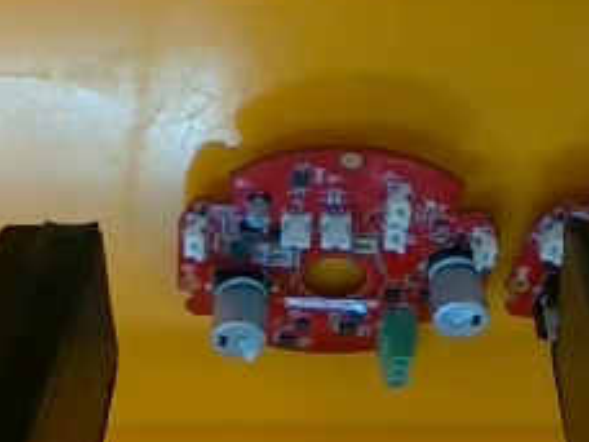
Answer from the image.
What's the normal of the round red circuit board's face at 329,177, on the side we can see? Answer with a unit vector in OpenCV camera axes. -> [0.00, 0.77, -0.64]
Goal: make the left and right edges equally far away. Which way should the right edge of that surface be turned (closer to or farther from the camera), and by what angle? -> Turn it 2° closer to the camera
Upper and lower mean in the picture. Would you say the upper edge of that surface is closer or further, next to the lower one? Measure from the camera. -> Closer
